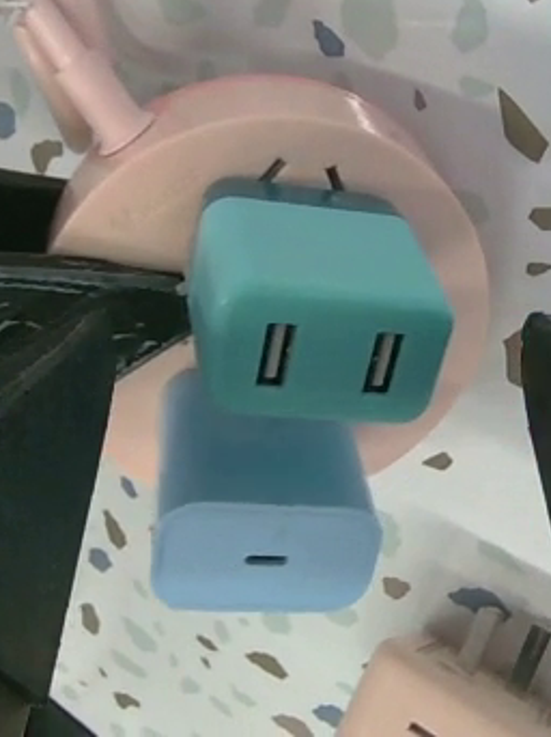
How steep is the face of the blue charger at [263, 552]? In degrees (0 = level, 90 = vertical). 41°
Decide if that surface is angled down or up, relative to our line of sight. Down
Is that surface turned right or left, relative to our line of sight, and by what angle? Right by 8°
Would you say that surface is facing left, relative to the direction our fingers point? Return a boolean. False
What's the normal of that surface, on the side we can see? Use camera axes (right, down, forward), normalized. [0.10, 0.53, -0.84]
